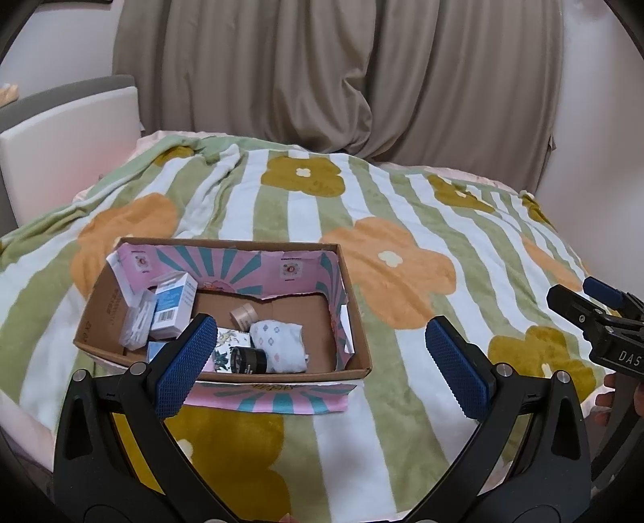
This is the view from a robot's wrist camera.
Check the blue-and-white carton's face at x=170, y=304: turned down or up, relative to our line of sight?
Up.
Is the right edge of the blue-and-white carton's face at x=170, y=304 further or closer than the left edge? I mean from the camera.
Closer.
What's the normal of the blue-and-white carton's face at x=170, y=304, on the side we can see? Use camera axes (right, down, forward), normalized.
[-0.28, -0.63, -0.72]
